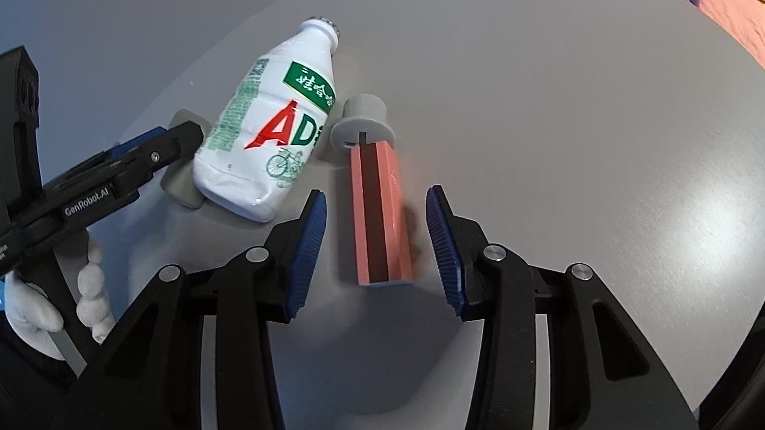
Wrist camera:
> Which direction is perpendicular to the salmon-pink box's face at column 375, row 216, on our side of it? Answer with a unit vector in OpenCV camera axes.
x=-0.27, y=-0.27, z=-0.92
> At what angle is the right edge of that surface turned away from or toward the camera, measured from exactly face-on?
18° toward the camera
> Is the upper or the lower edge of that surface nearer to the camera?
the lower edge
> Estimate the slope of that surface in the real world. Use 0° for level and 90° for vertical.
2°
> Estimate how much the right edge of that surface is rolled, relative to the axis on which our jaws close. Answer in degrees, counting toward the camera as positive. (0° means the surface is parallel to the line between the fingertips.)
17
